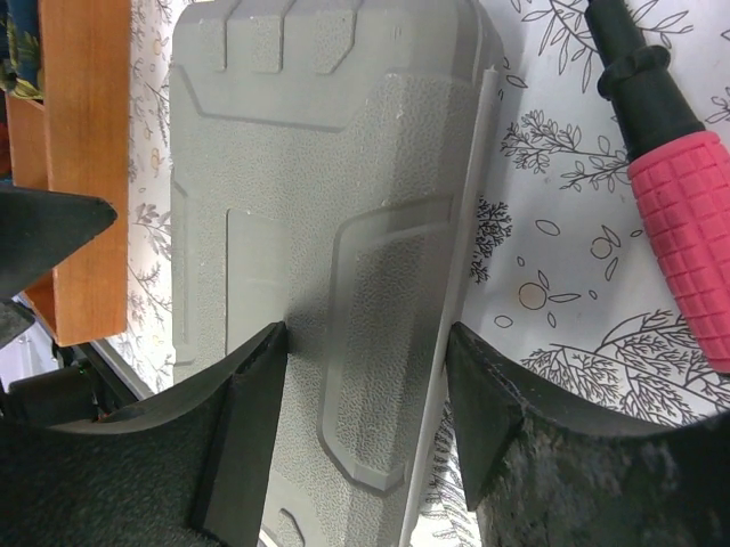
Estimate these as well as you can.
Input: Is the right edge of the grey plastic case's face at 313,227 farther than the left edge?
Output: No
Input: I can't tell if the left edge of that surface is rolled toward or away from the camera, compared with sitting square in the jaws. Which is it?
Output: Away
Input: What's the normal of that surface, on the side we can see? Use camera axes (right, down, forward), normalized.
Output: (-0.60, 0.16, -0.78)
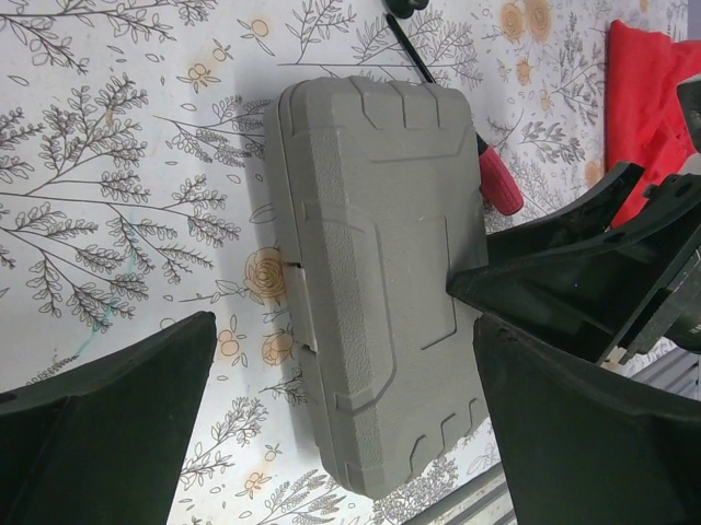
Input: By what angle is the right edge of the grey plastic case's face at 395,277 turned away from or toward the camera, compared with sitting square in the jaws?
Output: Away by 36 degrees
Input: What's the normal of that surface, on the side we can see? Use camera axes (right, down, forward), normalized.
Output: (0.59, 0.02, -0.80)
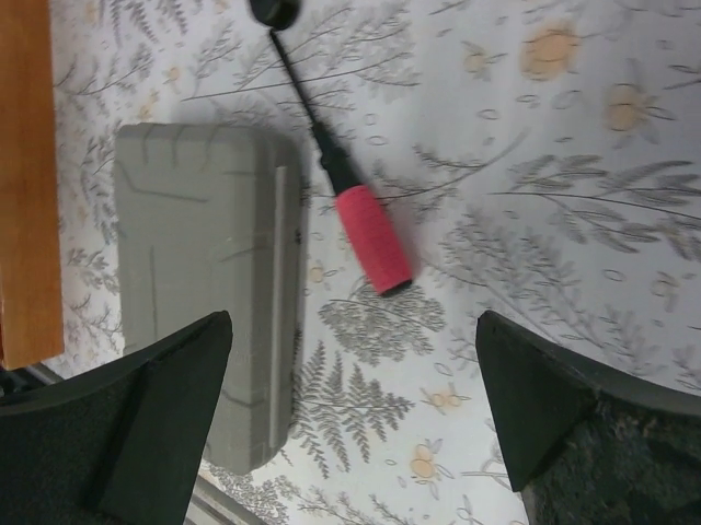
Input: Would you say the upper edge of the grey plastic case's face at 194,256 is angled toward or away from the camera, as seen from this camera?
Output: Toward
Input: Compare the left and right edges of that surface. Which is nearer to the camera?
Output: Right
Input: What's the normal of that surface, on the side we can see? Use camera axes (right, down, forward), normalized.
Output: (-0.52, 0.15, -0.84)
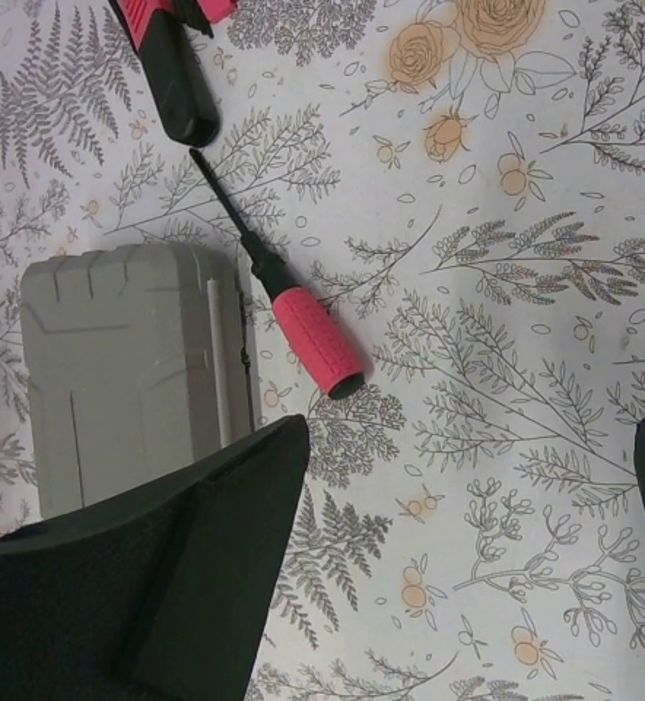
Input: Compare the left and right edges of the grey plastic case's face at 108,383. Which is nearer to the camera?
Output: Right
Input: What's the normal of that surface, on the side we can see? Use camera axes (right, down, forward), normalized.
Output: (-0.60, 0.07, -0.80)
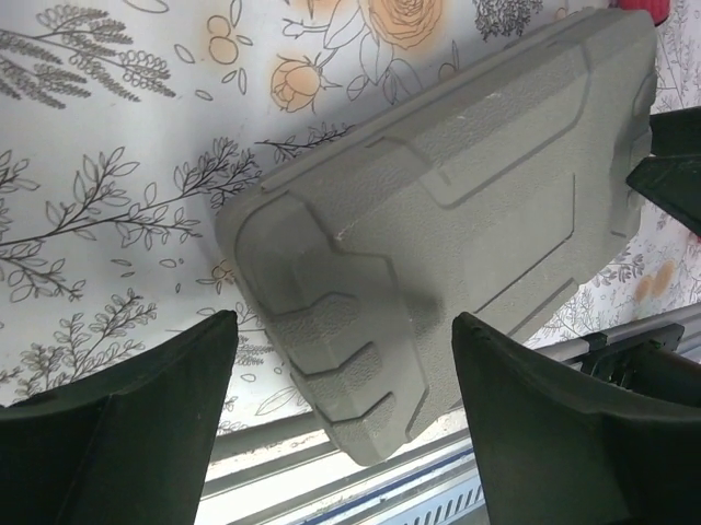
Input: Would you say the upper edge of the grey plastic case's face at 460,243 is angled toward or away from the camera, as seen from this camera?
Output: Toward
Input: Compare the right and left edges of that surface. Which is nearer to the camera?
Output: Left
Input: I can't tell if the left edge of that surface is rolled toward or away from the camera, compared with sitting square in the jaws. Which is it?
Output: Toward
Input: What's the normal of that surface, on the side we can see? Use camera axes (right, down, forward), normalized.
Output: (0.54, 0.32, -0.78)
